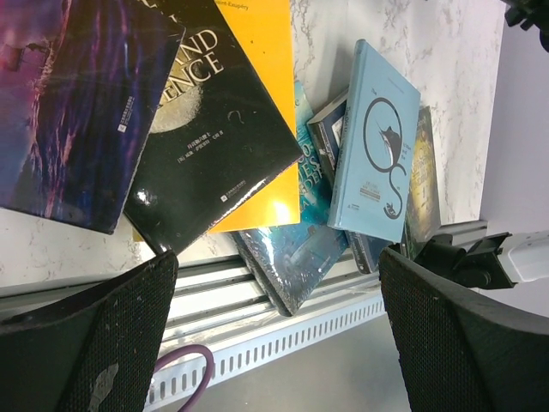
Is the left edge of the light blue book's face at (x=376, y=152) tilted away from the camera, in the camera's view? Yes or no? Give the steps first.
Normal (right, down, forward): [0.66, 0.05, -0.75]
Result: No

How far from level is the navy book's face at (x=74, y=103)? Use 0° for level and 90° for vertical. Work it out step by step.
Normal (right, down, forward): [0.45, 0.07, -0.89]
Up: [0.61, 0.12, -0.78]
Result: 12 degrees

